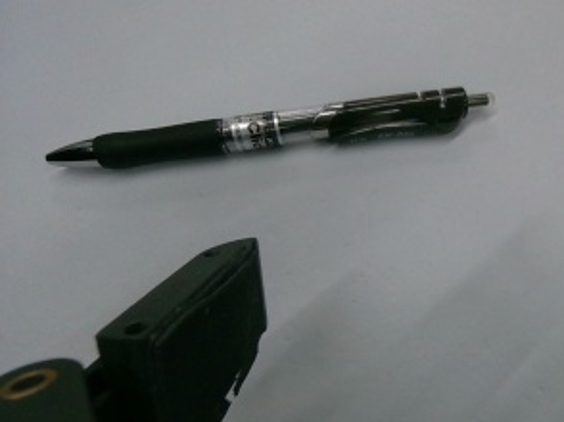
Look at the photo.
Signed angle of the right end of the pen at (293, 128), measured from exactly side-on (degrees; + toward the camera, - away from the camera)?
6
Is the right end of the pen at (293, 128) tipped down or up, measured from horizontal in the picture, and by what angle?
up by 7 deg
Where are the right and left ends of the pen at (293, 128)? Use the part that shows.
(492, 106) and (46, 157)
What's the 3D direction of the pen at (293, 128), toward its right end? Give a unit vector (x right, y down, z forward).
[0.98, -0.15, -0.15]
